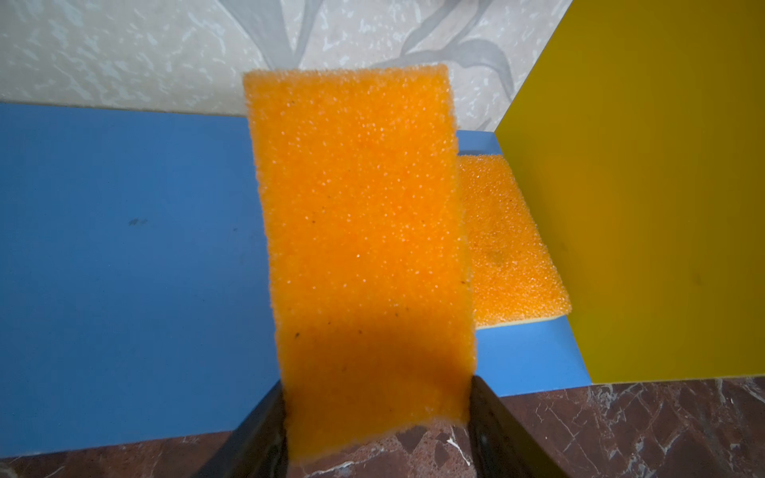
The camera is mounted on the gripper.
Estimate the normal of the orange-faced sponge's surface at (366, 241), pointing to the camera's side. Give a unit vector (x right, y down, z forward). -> x=0.11, y=-0.04, z=-0.99
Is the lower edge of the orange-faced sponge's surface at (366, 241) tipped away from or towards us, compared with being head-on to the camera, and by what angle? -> towards by 2°
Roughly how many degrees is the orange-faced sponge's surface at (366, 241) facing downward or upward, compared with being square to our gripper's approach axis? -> up by 29°
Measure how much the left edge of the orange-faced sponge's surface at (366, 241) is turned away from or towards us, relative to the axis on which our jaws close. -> towards by 5°
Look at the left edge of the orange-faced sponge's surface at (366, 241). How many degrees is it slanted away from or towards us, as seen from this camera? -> towards by 3°
